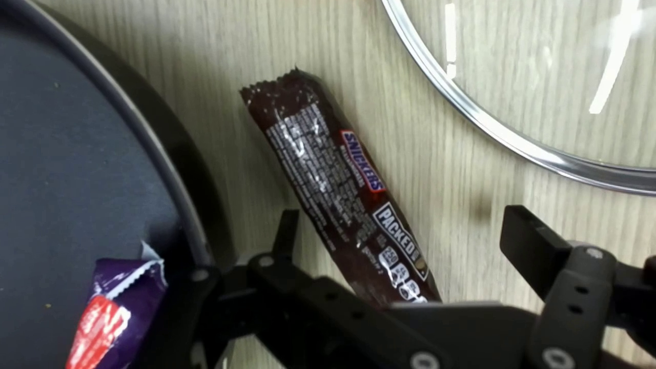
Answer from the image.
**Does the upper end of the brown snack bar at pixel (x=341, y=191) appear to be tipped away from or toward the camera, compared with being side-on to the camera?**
Toward the camera.

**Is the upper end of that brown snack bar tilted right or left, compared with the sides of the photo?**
Left.

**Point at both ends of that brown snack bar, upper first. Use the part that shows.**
(x=275, y=69) and (x=410, y=317)

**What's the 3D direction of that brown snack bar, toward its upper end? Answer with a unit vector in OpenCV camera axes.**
x=-0.48, y=-0.87, z=-0.13

